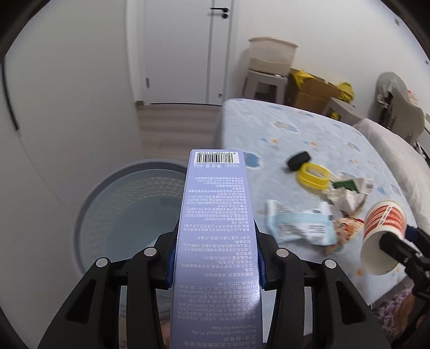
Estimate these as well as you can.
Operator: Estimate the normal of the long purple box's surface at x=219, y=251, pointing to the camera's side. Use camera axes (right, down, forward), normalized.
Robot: x=0.00, y=-0.68, z=-0.73
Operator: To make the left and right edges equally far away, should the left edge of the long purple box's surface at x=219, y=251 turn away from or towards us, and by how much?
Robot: Turn it 1 degree away from us
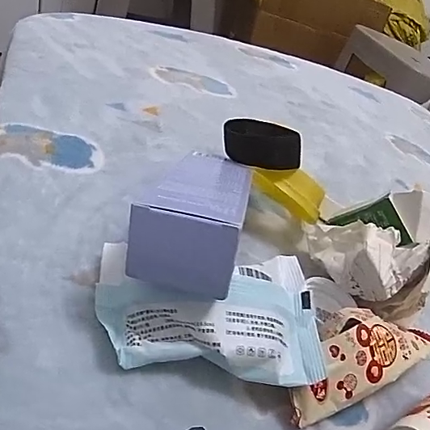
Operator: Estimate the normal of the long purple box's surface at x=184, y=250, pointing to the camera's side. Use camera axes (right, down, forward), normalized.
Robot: x=-0.12, y=0.26, z=-0.96
